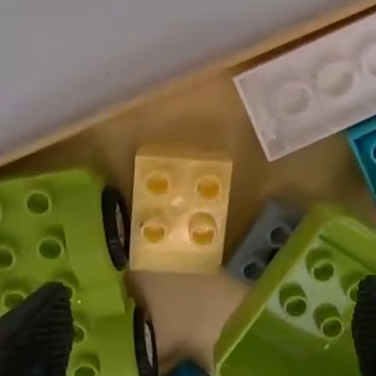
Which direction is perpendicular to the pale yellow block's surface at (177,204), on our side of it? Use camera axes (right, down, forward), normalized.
[0.05, 0.29, -0.96]

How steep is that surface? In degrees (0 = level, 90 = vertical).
3 degrees

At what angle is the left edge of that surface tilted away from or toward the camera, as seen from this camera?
toward by 2 degrees

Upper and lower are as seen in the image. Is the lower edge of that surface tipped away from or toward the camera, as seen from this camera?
away

